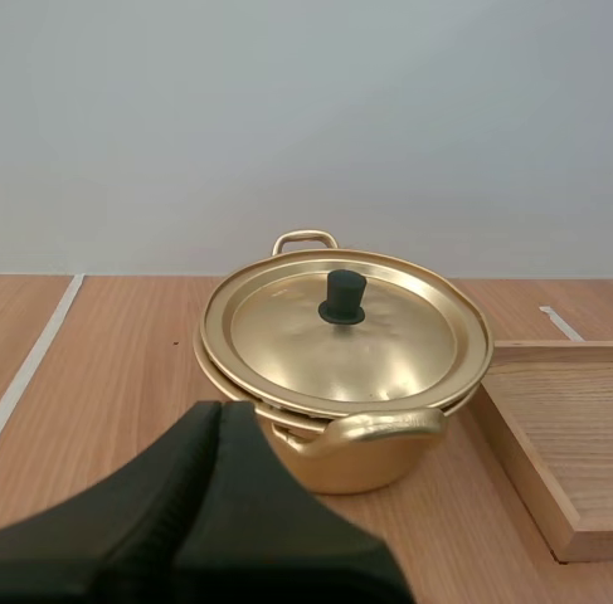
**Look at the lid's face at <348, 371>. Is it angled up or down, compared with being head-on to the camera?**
Up

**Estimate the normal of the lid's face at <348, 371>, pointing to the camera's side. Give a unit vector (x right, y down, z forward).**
x=0.07, y=-0.85, z=-0.52

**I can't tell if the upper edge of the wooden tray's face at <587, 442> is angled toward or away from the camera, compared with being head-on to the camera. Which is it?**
Away

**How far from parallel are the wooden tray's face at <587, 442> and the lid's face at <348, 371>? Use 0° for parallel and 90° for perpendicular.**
1°

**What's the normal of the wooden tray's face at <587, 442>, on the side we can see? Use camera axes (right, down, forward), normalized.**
x=0.07, y=-0.86, z=-0.50

